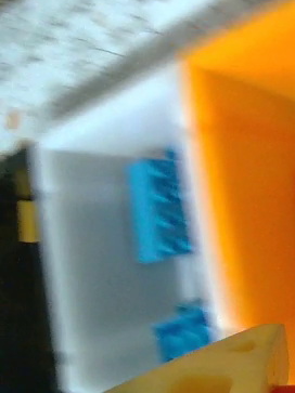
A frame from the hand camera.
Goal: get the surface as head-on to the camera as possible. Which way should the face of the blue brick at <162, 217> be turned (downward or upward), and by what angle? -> Turn it down by 2°
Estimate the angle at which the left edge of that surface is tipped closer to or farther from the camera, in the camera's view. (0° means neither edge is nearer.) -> Farther by 2°
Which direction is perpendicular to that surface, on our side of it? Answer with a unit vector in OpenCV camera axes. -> [-0.06, -0.07, -1.00]
